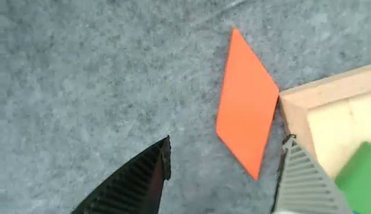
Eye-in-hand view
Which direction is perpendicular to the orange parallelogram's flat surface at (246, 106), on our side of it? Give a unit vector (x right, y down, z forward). x=-0.09, y=0.30, z=-0.95
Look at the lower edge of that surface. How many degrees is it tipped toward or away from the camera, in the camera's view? 17° away from the camera
